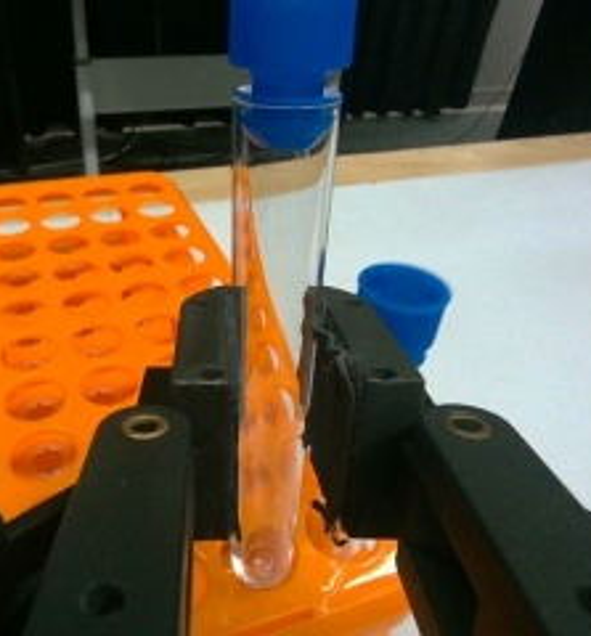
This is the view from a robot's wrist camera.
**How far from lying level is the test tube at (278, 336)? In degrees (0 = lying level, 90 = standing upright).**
78 deg

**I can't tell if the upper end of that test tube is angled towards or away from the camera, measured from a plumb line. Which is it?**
away

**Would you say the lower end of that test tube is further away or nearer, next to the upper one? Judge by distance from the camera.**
further away

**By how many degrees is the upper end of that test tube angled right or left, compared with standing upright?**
5 deg left

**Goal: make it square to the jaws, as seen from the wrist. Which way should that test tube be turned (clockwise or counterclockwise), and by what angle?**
0 deg

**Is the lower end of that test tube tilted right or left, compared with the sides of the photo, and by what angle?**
3 deg left

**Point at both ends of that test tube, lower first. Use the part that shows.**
(264, 588) and (291, 89)

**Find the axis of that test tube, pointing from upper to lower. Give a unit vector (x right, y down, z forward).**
(-0.06, 0.90, 0.43)

